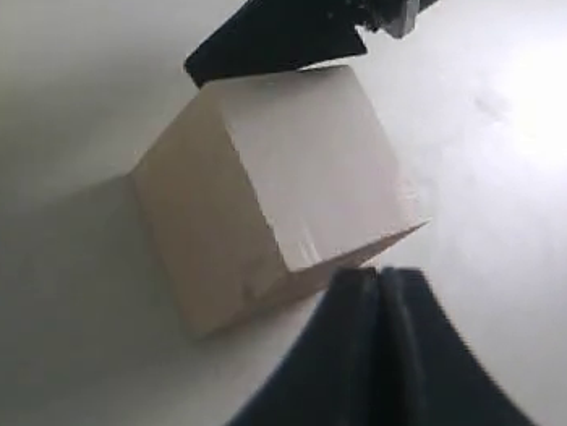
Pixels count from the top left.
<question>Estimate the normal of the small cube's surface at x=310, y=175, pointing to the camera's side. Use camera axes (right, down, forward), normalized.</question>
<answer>(0.52, -0.40, -0.76)</answer>
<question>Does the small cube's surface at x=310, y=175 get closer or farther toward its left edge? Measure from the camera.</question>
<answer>Closer.</answer>
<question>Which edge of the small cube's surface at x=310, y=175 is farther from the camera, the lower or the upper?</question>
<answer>Upper.</answer>
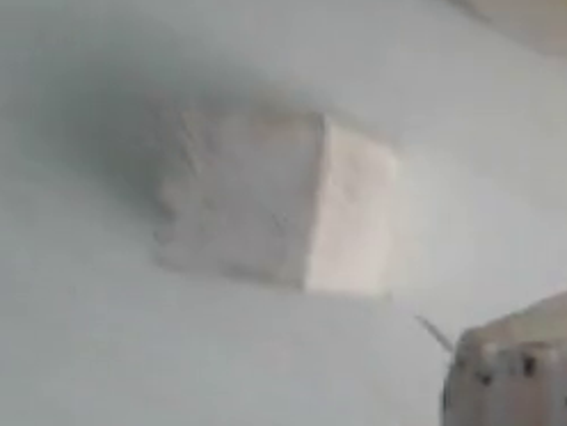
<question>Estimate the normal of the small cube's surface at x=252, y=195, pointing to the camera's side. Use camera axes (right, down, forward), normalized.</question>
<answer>(-0.48, -0.08, -0.88)</answer>
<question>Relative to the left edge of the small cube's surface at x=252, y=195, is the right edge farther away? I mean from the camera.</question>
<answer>No.</answer>
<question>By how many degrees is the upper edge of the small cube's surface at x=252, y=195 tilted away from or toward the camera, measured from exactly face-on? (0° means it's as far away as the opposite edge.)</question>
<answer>Away by 6°.</answer>
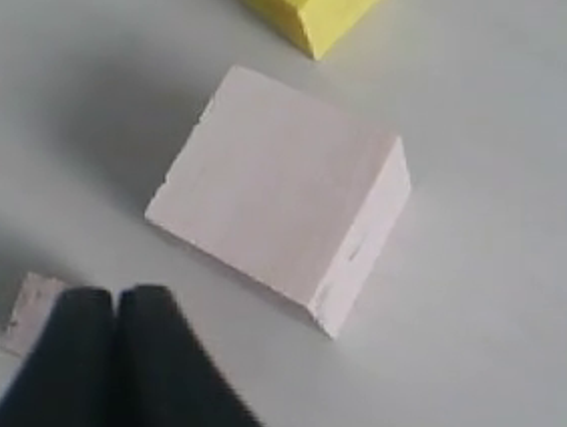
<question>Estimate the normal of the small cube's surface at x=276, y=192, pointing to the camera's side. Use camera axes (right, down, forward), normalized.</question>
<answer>(-0.20, -0.26, -0.94)</answer>
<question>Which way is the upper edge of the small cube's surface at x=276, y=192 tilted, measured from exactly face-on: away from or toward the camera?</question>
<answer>Away.</answer>
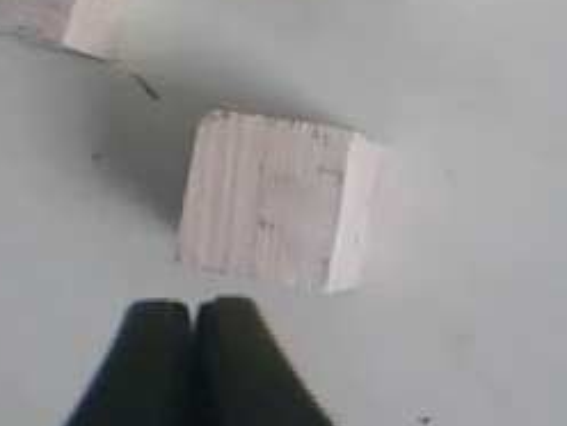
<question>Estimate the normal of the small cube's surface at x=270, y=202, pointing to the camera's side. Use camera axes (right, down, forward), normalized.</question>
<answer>(-0.26, -0.06, -0.96)</answer>
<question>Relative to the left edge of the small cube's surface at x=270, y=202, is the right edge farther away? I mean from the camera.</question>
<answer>No.</answer>
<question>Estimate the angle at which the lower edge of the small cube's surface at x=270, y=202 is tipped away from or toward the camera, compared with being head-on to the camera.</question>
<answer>Toward by 4°.</answer>
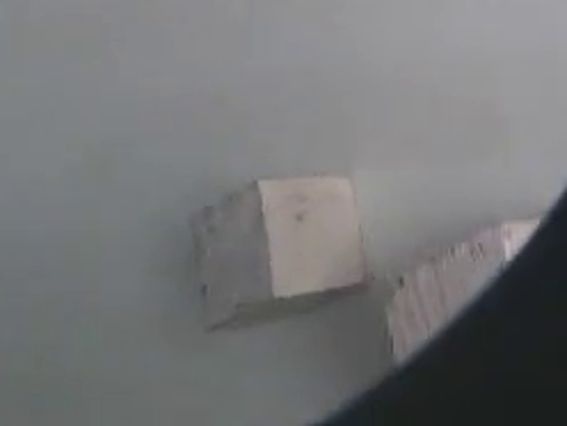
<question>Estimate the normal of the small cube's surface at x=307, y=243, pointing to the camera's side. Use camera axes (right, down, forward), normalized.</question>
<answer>(0.59, -0.22, -0.78)</answer>
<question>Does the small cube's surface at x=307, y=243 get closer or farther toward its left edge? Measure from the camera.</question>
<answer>Closer.</answer>
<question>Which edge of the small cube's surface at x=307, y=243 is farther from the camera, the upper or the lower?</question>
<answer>Upper.</answer>
